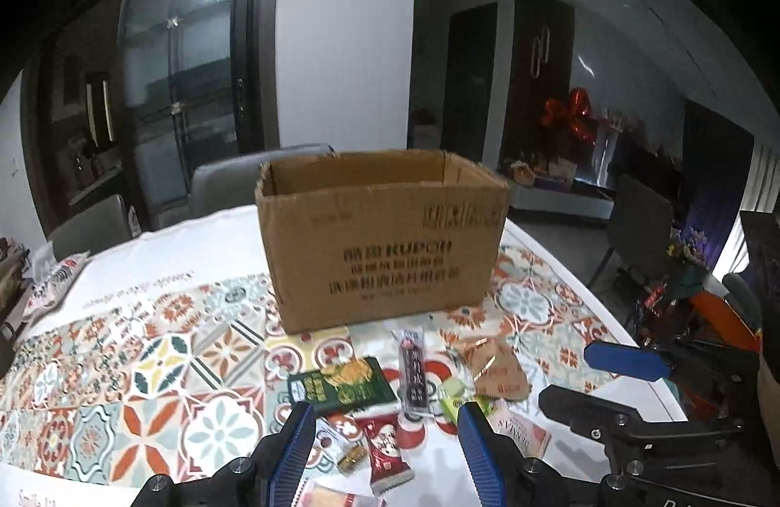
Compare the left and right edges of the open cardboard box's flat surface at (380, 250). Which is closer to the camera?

left

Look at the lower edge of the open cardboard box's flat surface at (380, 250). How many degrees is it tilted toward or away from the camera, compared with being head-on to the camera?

32 degrees away

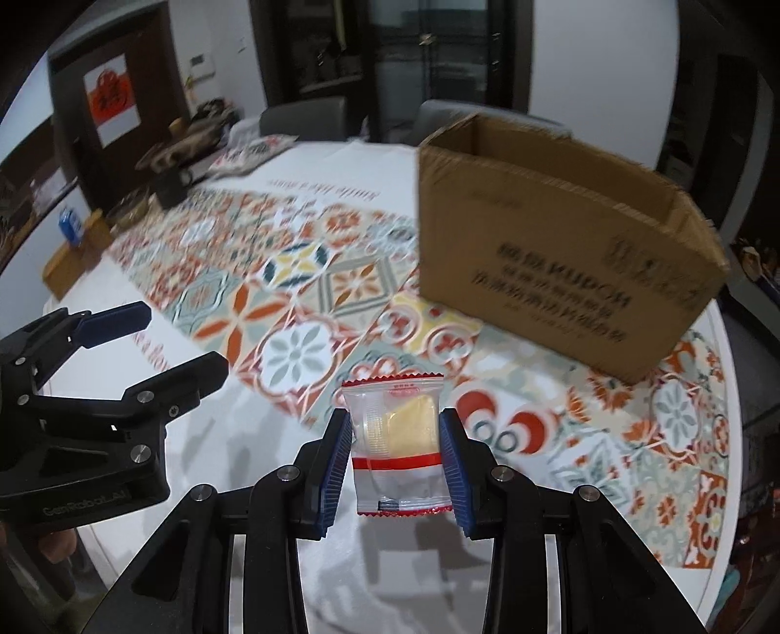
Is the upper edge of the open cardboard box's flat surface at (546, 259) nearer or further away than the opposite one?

nearer

